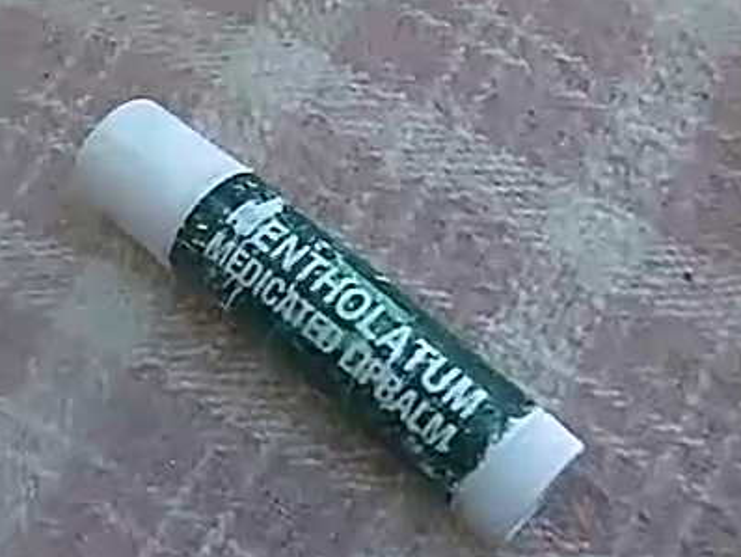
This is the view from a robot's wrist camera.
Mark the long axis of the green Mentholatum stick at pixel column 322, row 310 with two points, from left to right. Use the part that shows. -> column 93, row 131 and column 545, row 497
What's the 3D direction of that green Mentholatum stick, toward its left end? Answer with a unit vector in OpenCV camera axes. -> x=-0.74, y=-0.59, z=0.32
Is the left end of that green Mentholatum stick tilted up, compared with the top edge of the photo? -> yes
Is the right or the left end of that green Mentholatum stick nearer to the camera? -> right
